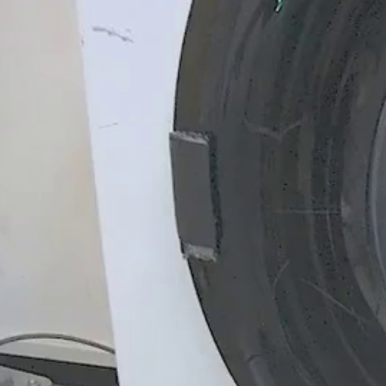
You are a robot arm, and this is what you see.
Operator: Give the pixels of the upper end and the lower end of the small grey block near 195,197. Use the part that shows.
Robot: 189,130 and 200,262
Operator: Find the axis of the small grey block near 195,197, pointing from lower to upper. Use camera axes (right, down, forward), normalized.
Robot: x=-0.04, y=-0.98, z=-0.22
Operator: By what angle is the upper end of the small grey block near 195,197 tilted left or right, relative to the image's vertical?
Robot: left by 5°
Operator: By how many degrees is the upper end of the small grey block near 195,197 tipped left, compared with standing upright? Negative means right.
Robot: 0
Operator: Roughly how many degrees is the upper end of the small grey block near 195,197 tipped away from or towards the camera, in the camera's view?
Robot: towards by 13°
